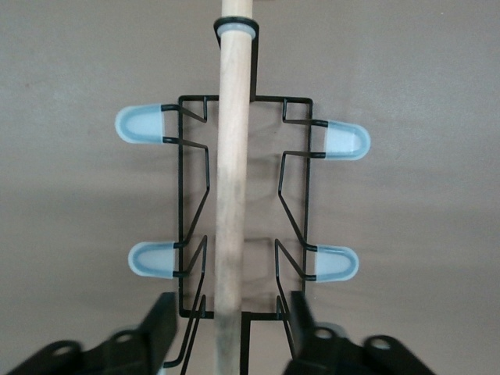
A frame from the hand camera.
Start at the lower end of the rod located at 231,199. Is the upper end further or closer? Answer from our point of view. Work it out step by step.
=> Ends: upper 237,30; lower 225,374
Axis, lower to upper (right, down, forward): [0.04, -0.99, -0.11]
Result: Closer.
